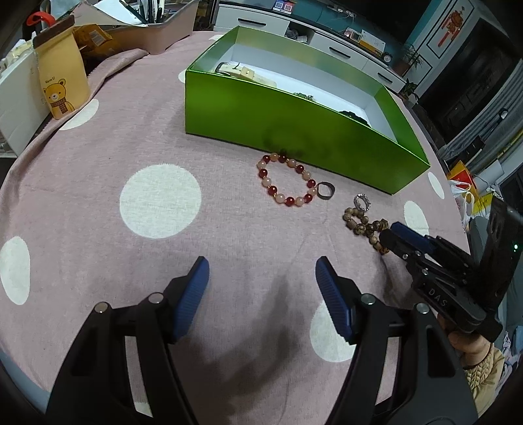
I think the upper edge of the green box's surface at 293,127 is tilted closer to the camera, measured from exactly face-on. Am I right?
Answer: yes
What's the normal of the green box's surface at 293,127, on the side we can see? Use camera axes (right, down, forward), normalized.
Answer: [-0.11, 0.89, -0.44]
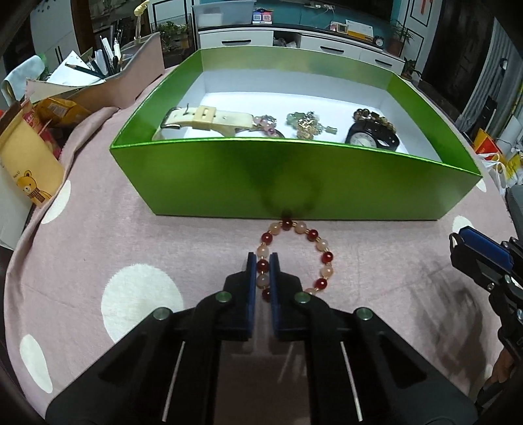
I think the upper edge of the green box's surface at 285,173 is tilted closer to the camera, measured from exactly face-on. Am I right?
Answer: yes
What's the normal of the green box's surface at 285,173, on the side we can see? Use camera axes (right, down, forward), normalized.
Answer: [-0.02, 0.86, -0.50]
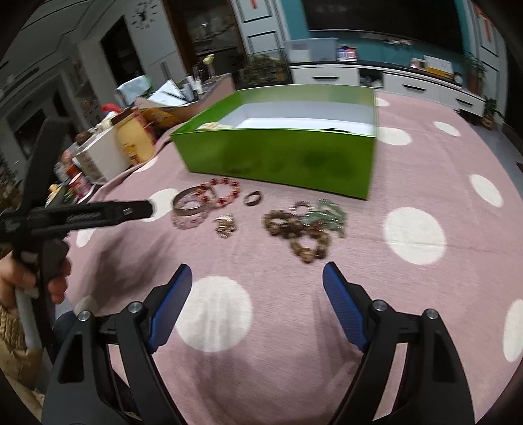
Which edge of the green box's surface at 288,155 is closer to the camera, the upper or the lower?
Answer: the upper edge
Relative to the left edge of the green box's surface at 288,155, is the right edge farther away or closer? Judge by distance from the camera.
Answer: closer
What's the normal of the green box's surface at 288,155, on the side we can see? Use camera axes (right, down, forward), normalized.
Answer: [-0.45, 0.72, -0.52]
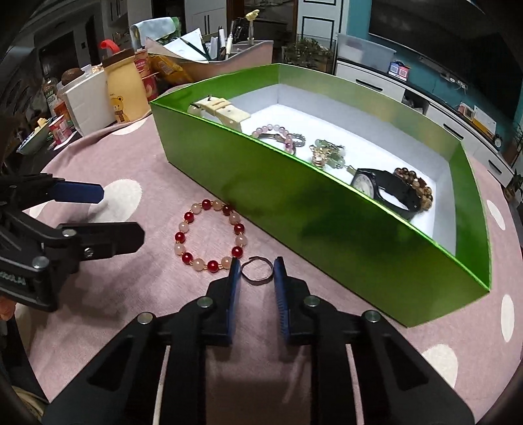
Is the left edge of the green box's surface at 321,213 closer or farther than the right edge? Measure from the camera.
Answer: farther
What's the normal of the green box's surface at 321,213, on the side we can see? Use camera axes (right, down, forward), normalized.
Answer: [-0.64, 0.60, -0.48]
